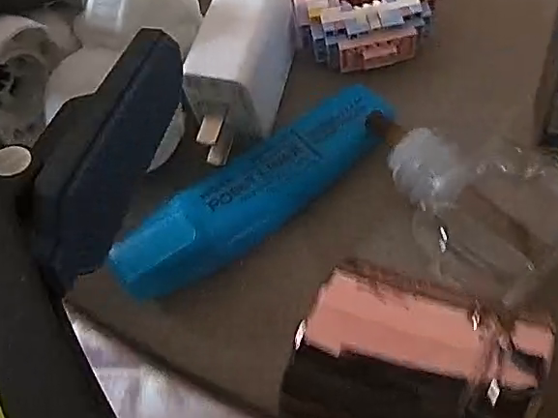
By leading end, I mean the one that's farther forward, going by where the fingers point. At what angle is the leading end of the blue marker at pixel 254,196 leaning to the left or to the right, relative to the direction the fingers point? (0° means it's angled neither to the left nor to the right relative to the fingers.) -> Right by 46°.
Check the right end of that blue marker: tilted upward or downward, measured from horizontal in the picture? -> Up.
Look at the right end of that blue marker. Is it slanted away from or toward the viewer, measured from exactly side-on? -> Away.
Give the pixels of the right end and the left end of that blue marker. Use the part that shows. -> 384,98 and 120,284
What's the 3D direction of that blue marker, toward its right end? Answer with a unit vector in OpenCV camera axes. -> x=0.77, y=-0.60, z=0.21
